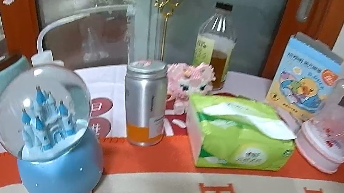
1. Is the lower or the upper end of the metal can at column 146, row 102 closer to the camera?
upper
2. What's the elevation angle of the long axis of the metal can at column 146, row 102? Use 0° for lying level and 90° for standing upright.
82°
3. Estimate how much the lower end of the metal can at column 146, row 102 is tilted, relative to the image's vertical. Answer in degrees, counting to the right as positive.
-2
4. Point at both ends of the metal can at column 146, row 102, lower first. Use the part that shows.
column 144, row 146 and column 148, row 60
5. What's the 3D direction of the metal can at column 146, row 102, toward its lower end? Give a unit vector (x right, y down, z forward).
(-0.10, 0.92, 0.37)
